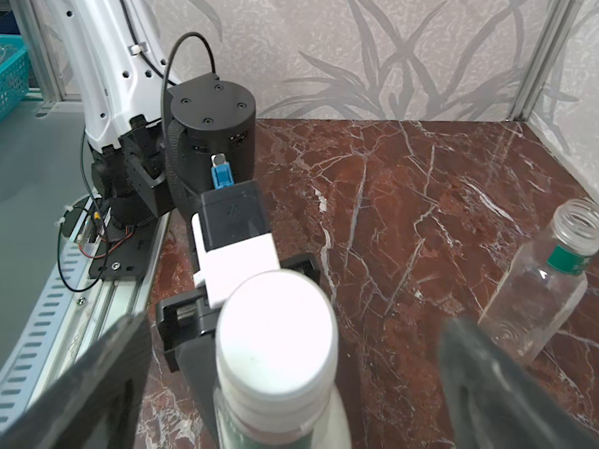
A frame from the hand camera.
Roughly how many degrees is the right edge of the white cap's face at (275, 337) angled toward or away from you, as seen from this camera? 4 degrees toward
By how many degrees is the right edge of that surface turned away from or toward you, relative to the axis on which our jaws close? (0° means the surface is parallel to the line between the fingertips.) 2 degrees toward
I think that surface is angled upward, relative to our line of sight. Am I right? Yes
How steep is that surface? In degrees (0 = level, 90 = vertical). 8 degrees
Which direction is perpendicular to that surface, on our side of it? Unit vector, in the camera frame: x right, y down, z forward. x=-0.01, y=-0.56, z=-0.83
